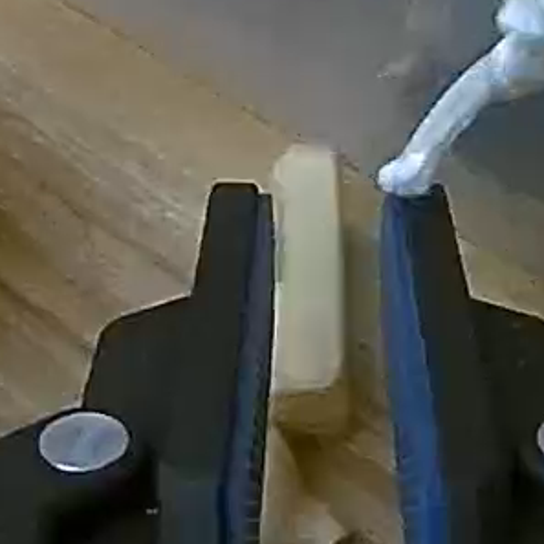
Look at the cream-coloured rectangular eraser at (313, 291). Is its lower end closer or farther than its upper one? closer
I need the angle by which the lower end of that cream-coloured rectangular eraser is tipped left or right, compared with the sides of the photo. right by 1 degree
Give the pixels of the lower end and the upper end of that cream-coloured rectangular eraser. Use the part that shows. (316, 437) and (310, 145)
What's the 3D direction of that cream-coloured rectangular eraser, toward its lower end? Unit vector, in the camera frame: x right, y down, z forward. (0.00, 0.90, -0.43)
